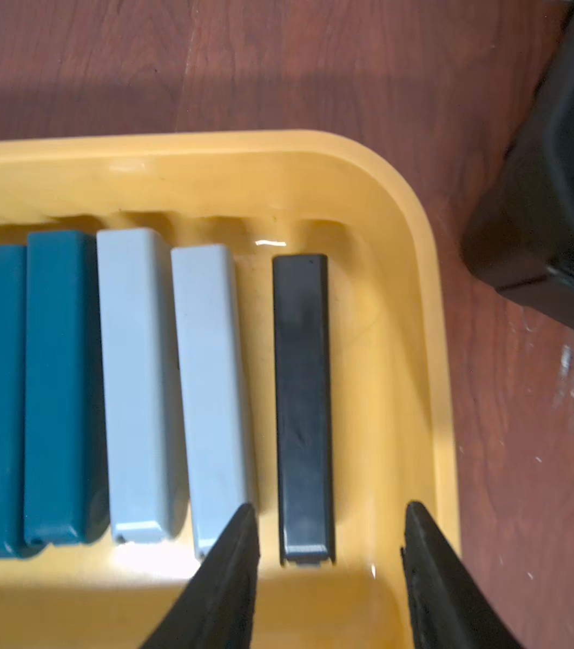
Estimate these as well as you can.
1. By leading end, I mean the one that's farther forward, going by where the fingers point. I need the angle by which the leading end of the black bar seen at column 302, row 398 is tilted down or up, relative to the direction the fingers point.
62° up.
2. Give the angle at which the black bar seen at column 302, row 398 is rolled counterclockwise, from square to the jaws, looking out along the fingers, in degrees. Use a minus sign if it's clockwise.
2
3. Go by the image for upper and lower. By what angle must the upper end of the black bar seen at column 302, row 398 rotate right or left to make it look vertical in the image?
Turn it 1° right.
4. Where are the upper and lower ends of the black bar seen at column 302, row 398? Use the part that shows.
column 300, row 255 and column 305, row 564
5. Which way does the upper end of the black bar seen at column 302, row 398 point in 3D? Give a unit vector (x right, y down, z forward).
[-0.02, -1.00, 0.02]
